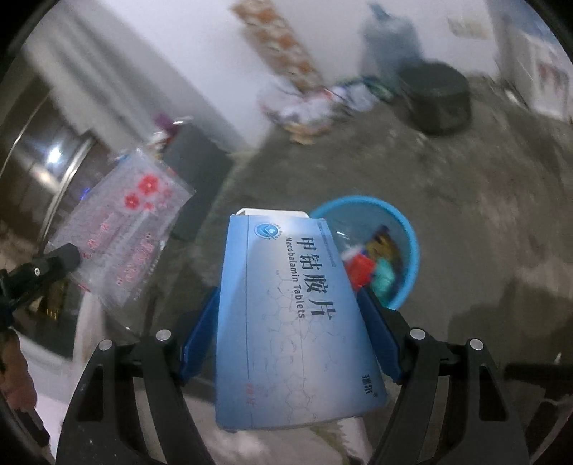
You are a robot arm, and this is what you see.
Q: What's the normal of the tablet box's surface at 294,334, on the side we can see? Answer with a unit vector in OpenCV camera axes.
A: [0.09, -0.74, -0.67]
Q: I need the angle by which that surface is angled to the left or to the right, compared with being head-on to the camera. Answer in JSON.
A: {"direction": "right", "degrees": 7}
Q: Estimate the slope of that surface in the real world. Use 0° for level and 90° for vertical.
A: 40°
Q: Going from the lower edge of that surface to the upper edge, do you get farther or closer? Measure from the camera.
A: Farther
